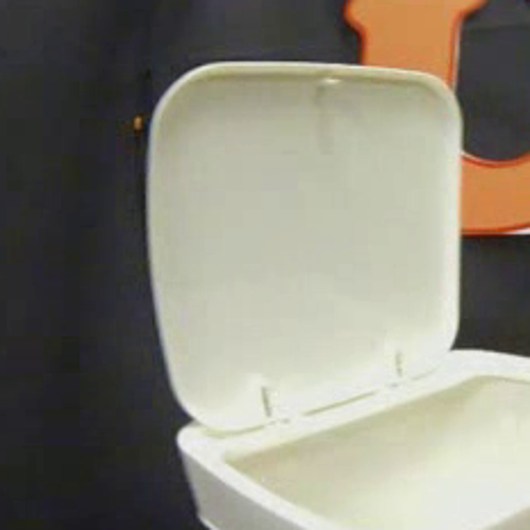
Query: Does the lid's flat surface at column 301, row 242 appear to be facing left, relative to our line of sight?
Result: No
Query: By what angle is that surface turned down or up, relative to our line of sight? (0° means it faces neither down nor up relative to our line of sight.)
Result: Down by 6°
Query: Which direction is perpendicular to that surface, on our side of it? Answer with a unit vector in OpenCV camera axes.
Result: (0.50, 0.10, -0.86)
